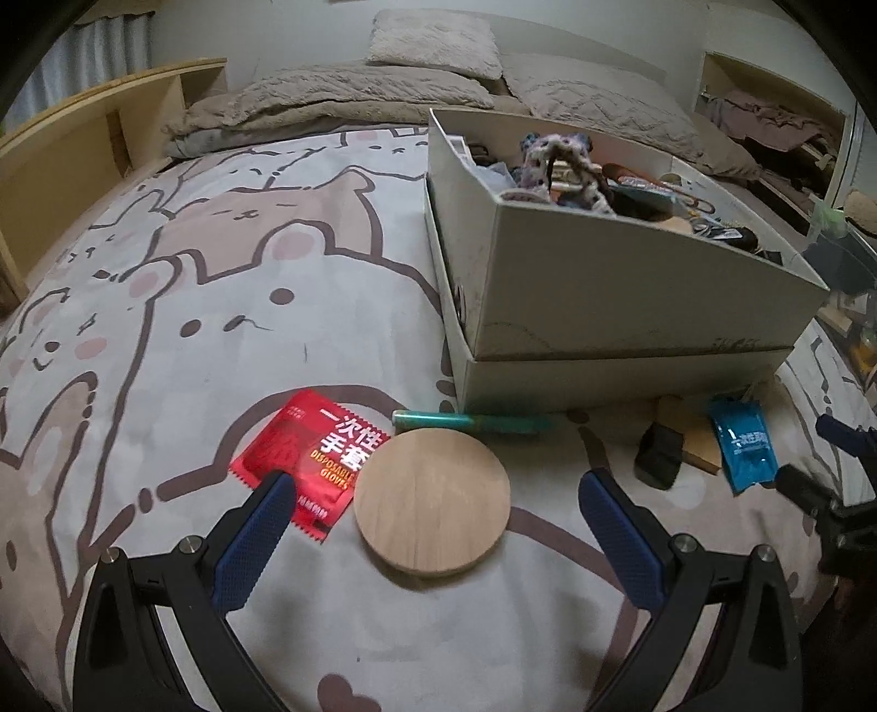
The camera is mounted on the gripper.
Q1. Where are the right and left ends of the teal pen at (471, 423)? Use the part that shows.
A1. (550, 427) and (391, 417)

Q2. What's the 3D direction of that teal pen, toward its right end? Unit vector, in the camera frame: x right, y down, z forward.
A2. (1.00, 0.08, 0.05)

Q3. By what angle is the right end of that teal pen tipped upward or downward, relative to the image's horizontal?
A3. Down by 3°.

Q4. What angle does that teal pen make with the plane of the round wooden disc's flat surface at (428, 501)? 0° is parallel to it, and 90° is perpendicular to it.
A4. 5°.

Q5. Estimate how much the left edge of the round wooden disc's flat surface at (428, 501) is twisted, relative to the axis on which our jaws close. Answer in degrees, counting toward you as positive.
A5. -1

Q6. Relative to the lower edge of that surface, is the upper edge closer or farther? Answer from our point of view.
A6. Farther.

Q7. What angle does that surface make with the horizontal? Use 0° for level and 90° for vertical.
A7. 4°.

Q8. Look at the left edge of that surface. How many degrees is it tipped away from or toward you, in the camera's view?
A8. Away by 2°.

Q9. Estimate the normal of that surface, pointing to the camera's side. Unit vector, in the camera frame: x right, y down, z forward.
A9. (0.00, -0.69, -0.72)

